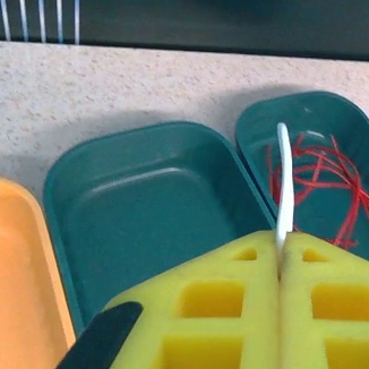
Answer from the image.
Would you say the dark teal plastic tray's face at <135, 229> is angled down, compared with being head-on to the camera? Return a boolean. False
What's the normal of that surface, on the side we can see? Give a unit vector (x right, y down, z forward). x=0.16, y=-0.49, z=-0.86
